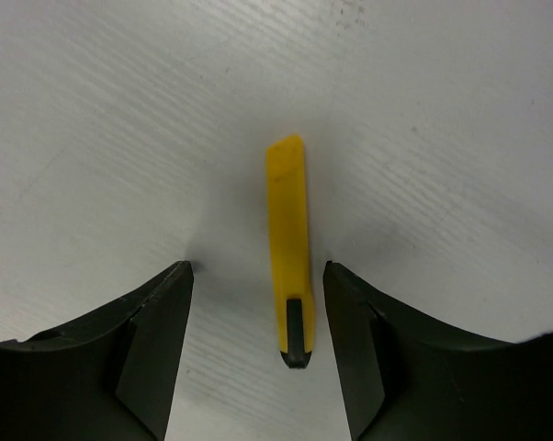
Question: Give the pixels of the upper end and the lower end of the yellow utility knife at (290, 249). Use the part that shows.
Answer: (283, 136) and (297, 368)

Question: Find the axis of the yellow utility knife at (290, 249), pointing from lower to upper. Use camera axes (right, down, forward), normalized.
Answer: (-0.07, -0.94, -0.34)

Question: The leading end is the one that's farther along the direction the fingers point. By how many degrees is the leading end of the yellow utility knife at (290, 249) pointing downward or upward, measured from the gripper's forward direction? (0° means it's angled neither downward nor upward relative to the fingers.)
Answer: up by 61°

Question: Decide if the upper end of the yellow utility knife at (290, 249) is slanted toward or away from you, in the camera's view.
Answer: toward

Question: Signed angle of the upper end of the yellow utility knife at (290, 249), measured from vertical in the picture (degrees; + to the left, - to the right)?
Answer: 4

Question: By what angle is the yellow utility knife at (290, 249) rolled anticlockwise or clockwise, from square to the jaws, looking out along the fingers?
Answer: anticlockwise by 5°

